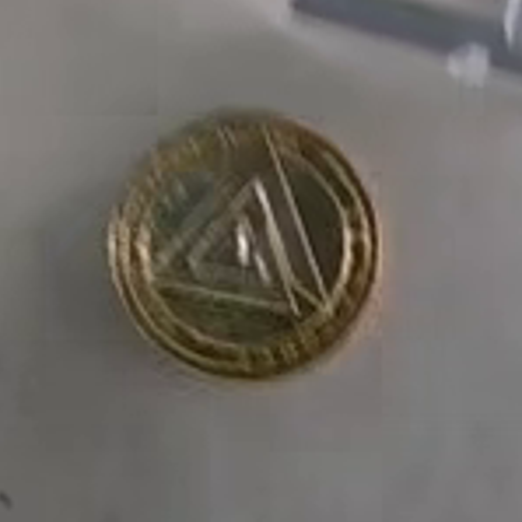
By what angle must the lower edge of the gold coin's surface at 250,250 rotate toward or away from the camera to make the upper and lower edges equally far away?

turn it away from the camera by 6°

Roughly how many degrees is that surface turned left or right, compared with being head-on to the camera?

right by 1°

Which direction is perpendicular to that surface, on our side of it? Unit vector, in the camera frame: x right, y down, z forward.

x=0.03, y=-0.11, z=-0.99

